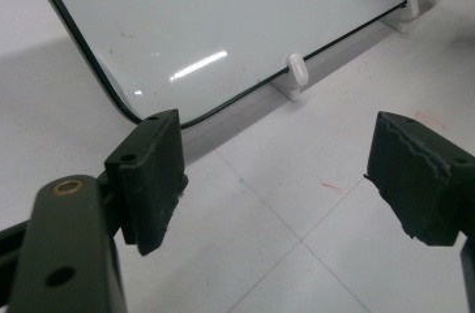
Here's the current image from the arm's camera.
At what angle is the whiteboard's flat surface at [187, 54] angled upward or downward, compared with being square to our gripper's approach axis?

upward by 4°

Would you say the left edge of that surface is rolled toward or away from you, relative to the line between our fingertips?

toward me

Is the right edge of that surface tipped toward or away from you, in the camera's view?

away from me

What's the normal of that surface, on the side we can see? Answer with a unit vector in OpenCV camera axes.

[0.55, 0.18, -0.82]

